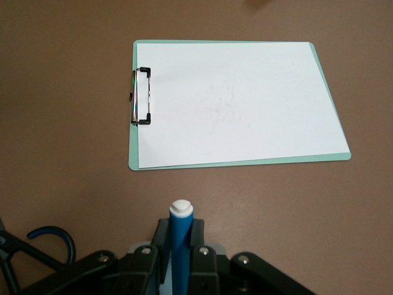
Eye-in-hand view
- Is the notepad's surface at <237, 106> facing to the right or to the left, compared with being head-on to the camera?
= Right.
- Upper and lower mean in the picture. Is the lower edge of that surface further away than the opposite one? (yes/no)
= No.
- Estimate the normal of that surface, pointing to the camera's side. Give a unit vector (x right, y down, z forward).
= x=0.09, y=-0.39, z=-0.92
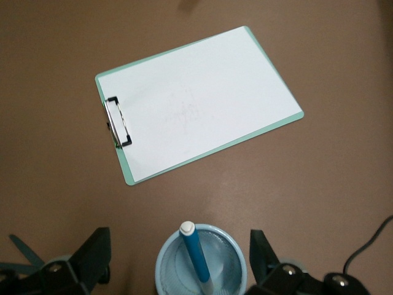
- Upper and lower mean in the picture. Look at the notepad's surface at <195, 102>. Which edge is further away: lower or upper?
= Upper.
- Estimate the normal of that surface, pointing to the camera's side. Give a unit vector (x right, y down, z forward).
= x=-0.02, y=-0.36, z=-0.93
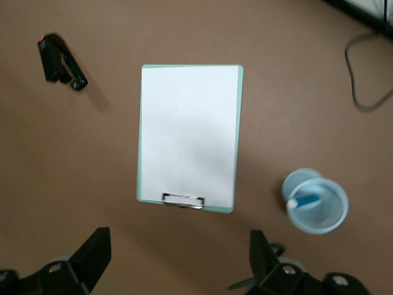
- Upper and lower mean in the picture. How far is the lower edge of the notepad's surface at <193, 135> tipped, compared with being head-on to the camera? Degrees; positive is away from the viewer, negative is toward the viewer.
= 1
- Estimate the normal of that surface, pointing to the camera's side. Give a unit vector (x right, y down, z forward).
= x=-0.21, y=0.07, z=-0.97
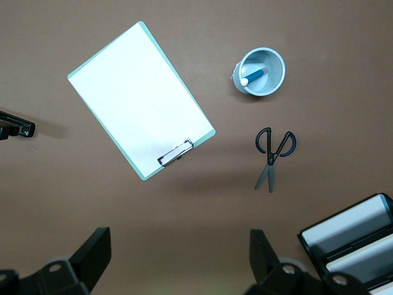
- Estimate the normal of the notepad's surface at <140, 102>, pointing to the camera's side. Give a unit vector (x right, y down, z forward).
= x=-0.02, y=0.17, z=-0.98
